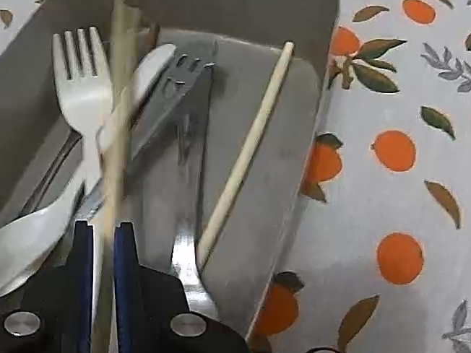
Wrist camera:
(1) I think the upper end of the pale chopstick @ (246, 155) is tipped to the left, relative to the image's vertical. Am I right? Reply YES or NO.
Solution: NO
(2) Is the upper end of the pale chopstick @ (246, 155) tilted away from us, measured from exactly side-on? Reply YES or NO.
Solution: YES
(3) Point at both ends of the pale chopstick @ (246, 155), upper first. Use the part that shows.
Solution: (291, 41) and (195, 266)
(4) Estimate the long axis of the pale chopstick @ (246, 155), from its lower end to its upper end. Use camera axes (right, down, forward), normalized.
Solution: (0.37, -0.82, 0.43)
